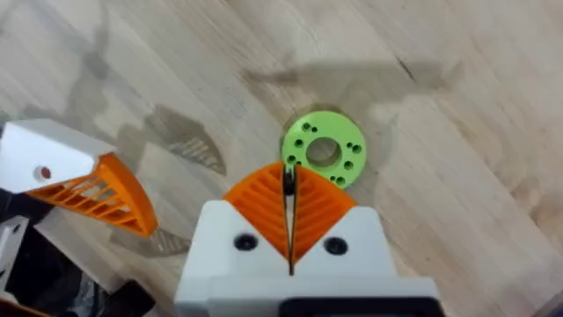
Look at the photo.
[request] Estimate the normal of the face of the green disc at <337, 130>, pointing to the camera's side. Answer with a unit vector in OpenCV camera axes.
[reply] x=-0.09, y=0.28, z=-0.96
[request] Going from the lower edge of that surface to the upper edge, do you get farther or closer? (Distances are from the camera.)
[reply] closer
